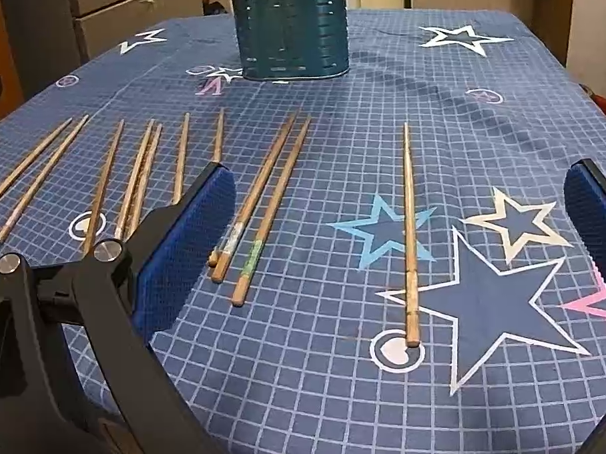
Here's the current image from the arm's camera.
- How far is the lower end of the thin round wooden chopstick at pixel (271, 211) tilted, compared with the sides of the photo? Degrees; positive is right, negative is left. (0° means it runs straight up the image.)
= -21
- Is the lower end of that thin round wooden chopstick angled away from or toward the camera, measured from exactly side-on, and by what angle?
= Toward by 47°.
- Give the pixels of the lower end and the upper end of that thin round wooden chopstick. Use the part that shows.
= (235, 306) and (309, 117)
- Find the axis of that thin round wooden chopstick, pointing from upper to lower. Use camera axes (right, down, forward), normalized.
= x=-0.21, y=0.70, z=-0.68
